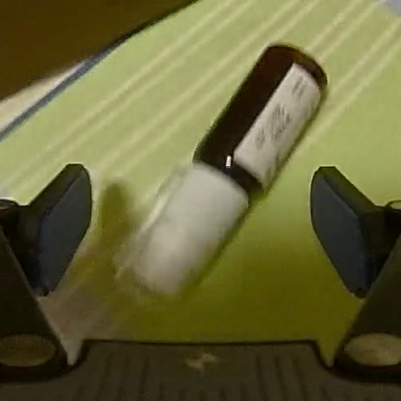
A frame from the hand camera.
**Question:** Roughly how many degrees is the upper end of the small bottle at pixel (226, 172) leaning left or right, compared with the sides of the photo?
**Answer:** right by 35°

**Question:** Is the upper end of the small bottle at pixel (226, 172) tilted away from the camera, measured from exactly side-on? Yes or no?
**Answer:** yes

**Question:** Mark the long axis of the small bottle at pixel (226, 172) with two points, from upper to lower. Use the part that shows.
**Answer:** (305, 54) and (144, 288)

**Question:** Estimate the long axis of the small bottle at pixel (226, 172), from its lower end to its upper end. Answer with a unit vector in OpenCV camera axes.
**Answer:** x=0.56, y=-0.82, z=0.11

